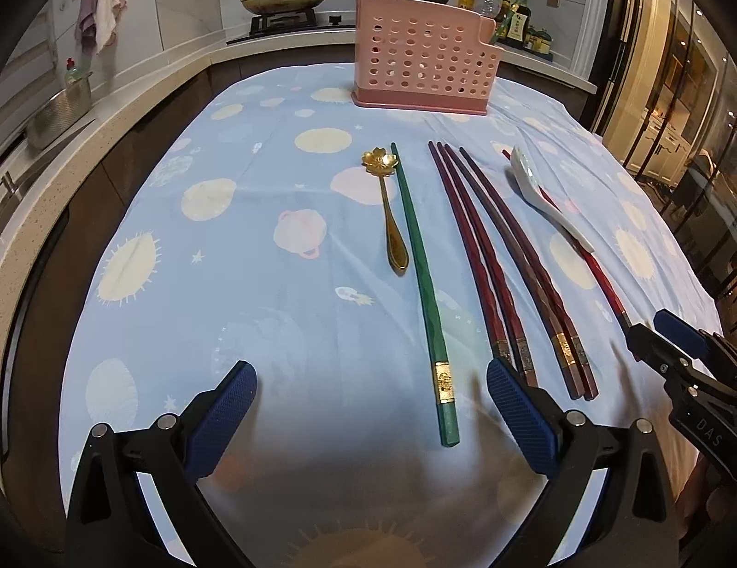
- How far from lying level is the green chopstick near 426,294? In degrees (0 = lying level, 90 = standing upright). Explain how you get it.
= Ends: lower 450,446; upper 391,142
Axis, upper to lower (right, down, forward): (0.06, 0.83, -0.55)
Up: (0.04, -0.55, -0.84)
Result: 1 degree
